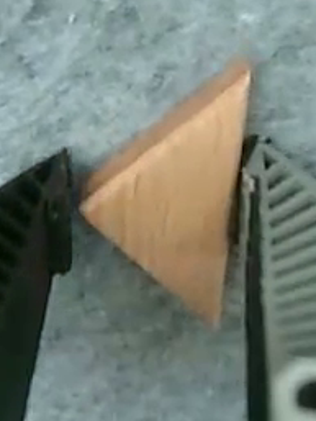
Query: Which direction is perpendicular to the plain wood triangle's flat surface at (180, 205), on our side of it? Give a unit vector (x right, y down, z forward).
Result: (0.06, 0.55, -0.83)
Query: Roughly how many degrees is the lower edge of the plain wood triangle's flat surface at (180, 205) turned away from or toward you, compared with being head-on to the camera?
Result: 33° away from me
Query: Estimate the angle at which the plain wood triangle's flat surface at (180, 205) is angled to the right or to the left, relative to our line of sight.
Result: 6° to the right
